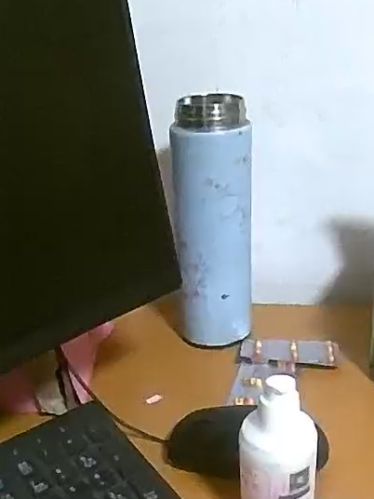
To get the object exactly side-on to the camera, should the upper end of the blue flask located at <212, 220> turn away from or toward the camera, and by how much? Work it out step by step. Ends: upper <207, 93>; lower <220, 347>
Axis, lower to upper (right, down, forward): x=-0.08, y=-0.92, z=-0.38
Result: Turn it 21 deg away from the camera.
